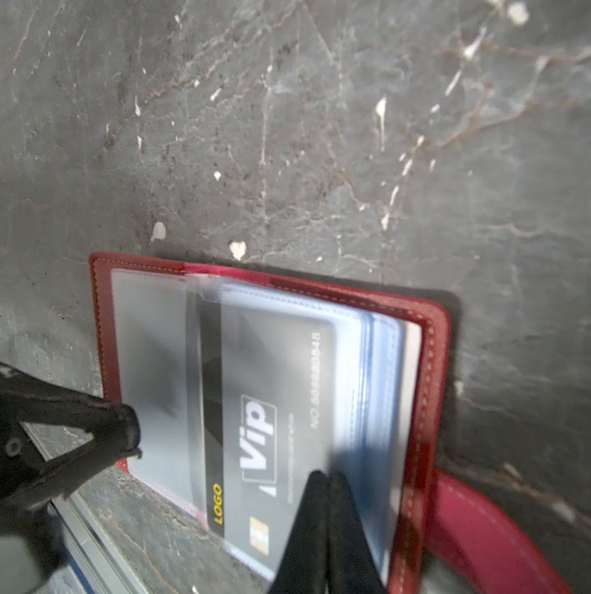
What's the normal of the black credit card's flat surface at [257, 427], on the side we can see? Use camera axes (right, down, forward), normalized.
x=-0.60, y=0.13, z=-0.79
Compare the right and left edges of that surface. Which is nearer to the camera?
right
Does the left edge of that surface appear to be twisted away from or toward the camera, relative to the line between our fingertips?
away
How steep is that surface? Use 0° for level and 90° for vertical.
3°
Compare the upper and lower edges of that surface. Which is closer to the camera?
upper
